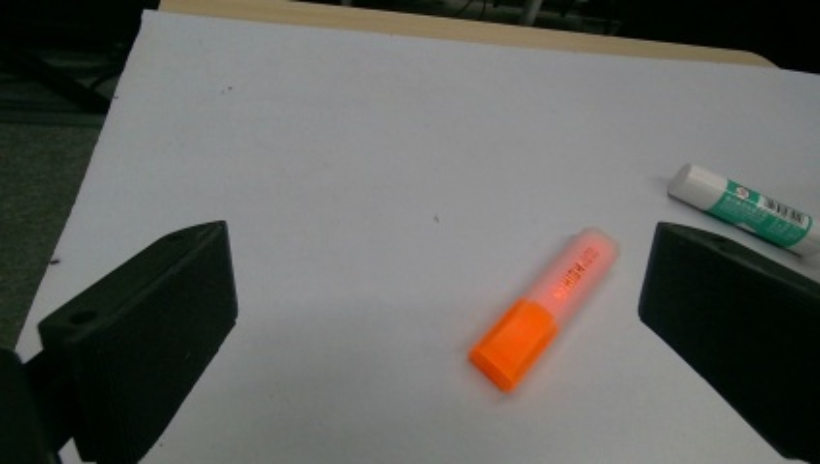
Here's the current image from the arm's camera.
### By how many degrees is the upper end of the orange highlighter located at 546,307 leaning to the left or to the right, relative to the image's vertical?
40 degrees right

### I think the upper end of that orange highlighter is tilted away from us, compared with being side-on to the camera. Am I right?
yes

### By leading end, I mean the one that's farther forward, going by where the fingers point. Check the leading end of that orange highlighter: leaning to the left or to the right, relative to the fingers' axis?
right

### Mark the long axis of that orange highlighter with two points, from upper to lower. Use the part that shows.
606,235 and 488,377

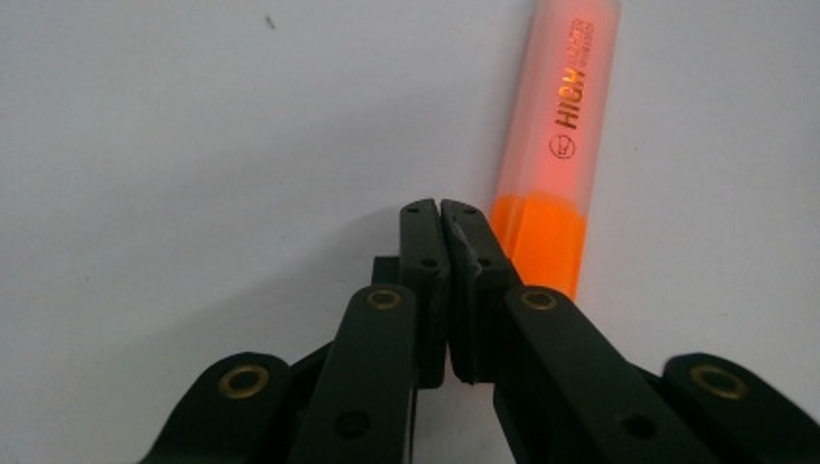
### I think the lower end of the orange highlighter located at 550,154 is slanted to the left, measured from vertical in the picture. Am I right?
yes

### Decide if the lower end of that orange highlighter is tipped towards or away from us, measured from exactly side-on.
towards

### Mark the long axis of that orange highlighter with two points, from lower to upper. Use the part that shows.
524,288 and 581,0

